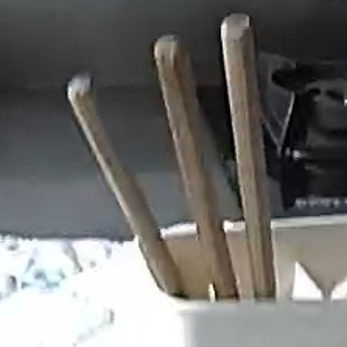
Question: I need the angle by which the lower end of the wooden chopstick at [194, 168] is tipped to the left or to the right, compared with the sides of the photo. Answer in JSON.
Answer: {"direction": "right", "degrees": 14}

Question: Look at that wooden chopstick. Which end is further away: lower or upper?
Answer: lower

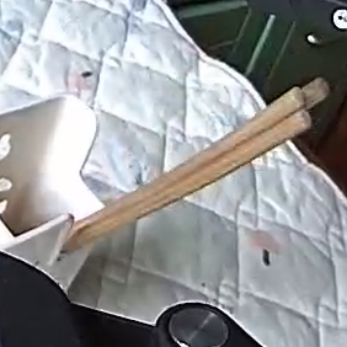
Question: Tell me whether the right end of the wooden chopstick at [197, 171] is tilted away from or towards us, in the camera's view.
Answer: towards

